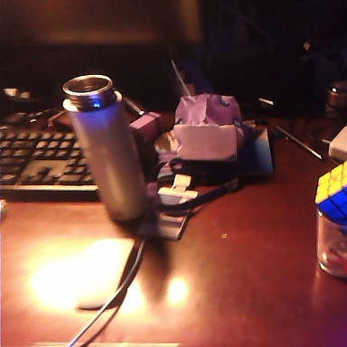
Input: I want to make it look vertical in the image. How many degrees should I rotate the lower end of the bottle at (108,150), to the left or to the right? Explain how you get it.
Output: Ends: lower (133,218); upper (82,75)
Result: Turn it left by 20 deg.
